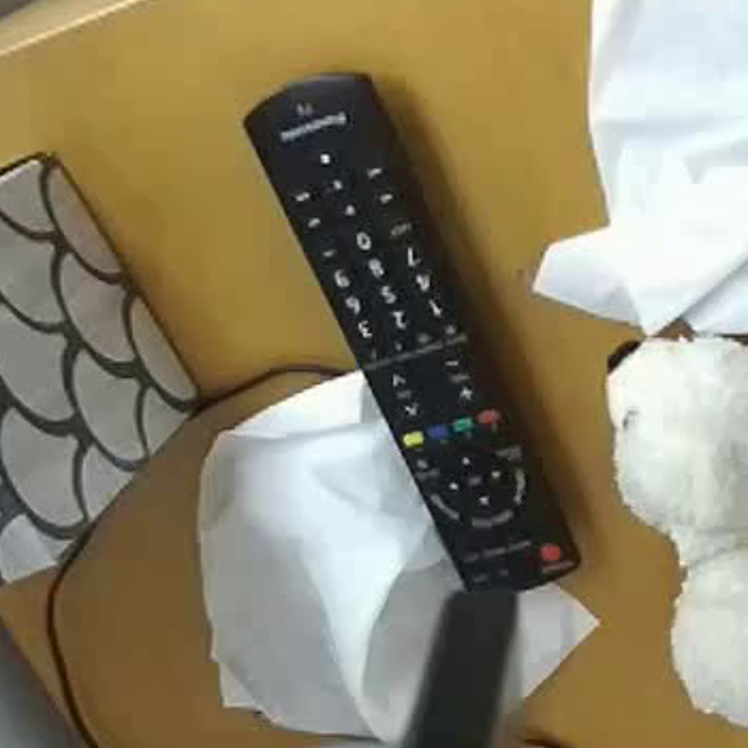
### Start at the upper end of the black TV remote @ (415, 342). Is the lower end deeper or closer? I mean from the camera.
deeper

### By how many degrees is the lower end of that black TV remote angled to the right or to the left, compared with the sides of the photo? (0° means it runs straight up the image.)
24 degrees right

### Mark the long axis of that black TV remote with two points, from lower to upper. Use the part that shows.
(526, 591) and (298, 80)

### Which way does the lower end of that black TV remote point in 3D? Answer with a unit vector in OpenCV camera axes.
(0.39, 0.86, 0.31)

